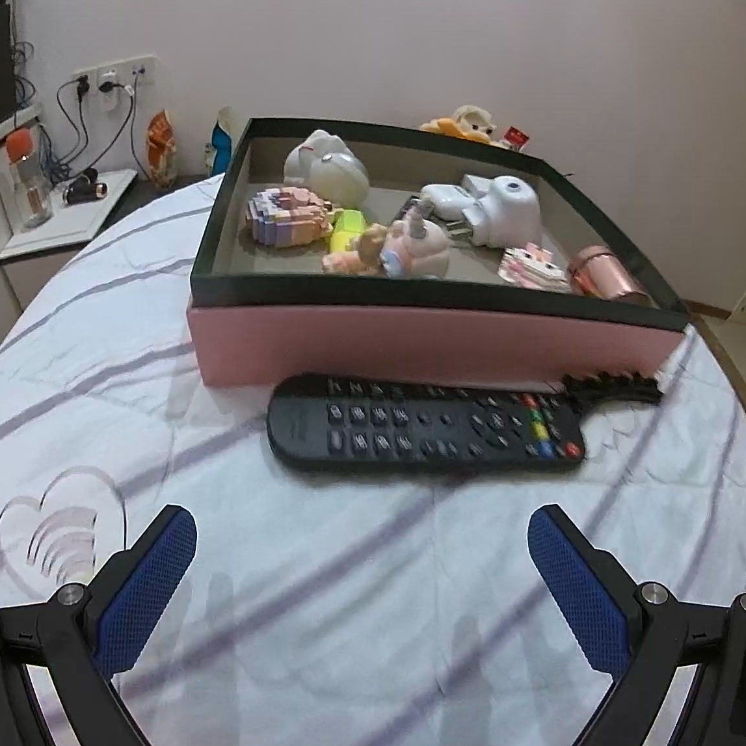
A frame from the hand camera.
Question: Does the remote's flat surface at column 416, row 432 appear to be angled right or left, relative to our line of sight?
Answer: Right

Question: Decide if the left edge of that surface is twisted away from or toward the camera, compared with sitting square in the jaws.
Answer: Toward the camera

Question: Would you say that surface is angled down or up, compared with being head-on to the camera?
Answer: Up

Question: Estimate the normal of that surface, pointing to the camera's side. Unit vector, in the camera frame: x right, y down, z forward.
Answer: (0.20, -0.62, -0.76)

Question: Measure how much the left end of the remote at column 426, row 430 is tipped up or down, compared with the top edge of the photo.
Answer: Up by 2 degrees

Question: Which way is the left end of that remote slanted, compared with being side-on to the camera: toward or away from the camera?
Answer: Toward the camera

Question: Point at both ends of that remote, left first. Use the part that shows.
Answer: column 265, row 422 and column 587, row 435

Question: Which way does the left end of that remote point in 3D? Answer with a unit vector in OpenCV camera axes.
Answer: (-0.98, -0.08, -0.20)

